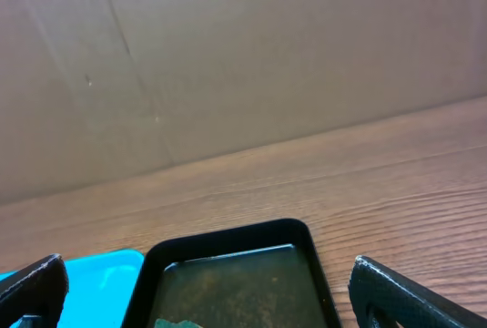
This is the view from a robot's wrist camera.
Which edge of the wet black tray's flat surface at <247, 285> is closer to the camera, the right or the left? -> Right
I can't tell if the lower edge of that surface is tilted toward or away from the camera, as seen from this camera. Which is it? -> Toward
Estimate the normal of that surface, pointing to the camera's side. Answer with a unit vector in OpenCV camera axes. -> (-0.23, -0.87, -0.45)
